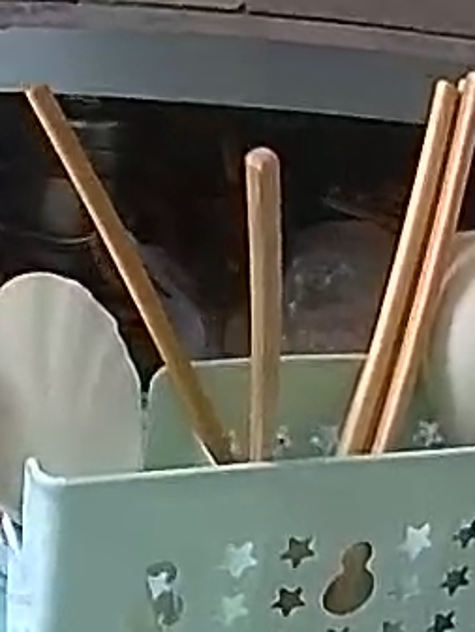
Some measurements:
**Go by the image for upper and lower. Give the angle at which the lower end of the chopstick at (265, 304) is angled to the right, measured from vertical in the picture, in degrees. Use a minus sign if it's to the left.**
0

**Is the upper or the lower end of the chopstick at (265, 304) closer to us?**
upper

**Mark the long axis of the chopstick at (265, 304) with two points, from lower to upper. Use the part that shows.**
(261, 460) and (263, 149)

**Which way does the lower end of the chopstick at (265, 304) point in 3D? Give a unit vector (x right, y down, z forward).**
(0.01, 0.68, 0.73)

